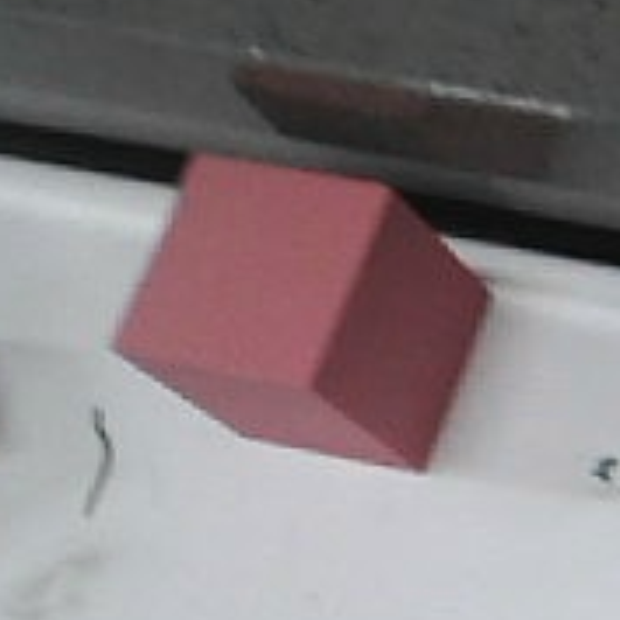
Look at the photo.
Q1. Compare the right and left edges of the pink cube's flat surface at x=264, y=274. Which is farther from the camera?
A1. the left edge

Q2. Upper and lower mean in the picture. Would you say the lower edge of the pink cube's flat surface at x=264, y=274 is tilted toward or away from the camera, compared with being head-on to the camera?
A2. toward the camera

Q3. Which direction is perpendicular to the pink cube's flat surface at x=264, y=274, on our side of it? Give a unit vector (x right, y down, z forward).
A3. (-0.48, -0.42, -0.77)

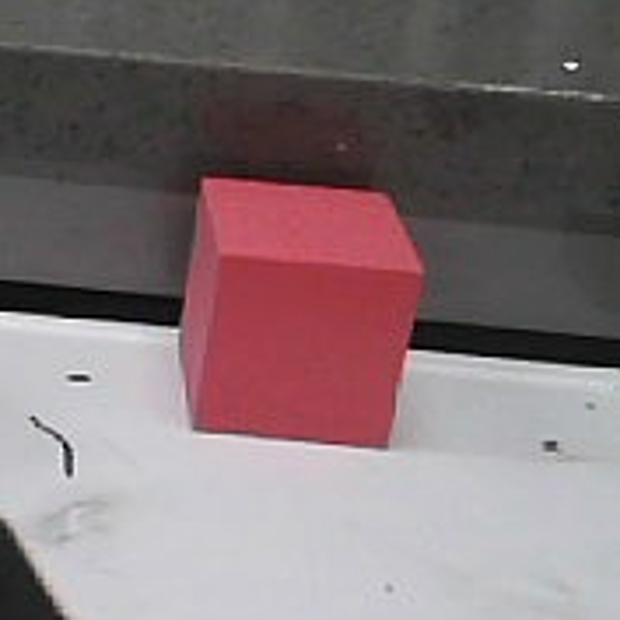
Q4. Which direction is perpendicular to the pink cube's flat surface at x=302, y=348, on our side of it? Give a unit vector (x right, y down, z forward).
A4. (0.13, 0.44, -0.89)

